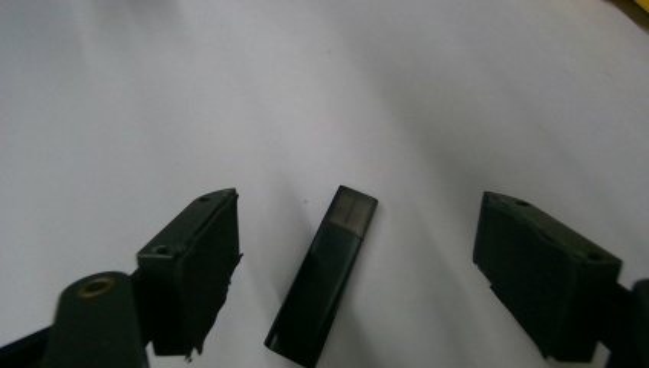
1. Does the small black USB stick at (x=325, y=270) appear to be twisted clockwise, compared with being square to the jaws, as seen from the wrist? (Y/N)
Y
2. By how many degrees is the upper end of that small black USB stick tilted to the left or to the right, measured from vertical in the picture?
right by 21 degrees
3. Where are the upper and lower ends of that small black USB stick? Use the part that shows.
(x=356, y=191) and (x=291, y=360)
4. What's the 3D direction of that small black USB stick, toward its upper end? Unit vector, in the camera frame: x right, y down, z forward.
(0.37, -0.88, 0.31)
